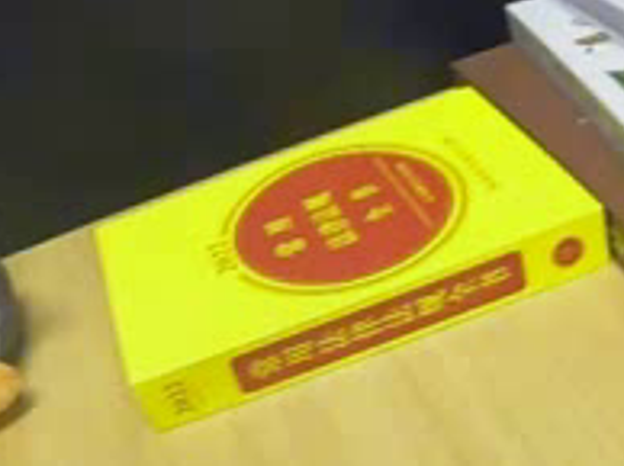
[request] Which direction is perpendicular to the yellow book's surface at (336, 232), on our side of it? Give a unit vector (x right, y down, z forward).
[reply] [-0.27, -0.78, -0.56]
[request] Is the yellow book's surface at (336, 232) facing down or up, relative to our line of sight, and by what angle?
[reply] up by 54°
